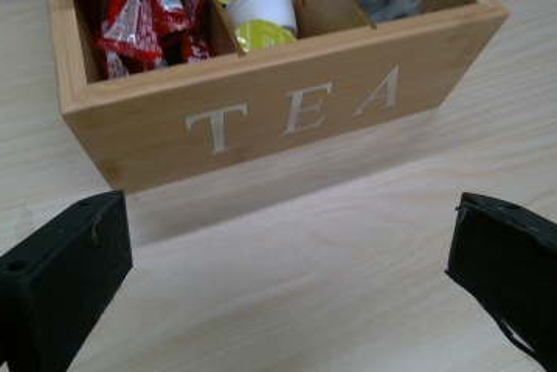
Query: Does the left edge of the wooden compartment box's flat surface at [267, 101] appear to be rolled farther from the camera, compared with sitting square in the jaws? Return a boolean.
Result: False
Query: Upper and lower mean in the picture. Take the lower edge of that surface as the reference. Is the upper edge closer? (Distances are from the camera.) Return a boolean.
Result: True
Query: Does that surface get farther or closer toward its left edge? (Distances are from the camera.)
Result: Closer.
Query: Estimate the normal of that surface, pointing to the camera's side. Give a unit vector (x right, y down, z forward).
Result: x=0.37, y=0.82, z=-0.43
